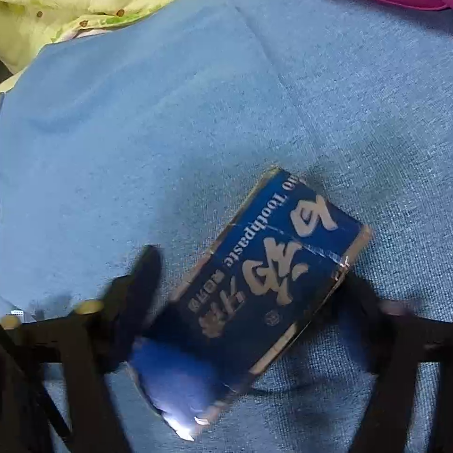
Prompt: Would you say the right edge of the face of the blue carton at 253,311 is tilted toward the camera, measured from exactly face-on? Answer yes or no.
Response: yes

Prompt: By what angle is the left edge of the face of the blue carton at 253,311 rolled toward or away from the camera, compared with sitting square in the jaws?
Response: away by 12 deg

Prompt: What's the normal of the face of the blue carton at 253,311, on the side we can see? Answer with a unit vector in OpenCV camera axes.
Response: (-0.23, -0.27, -0.93)

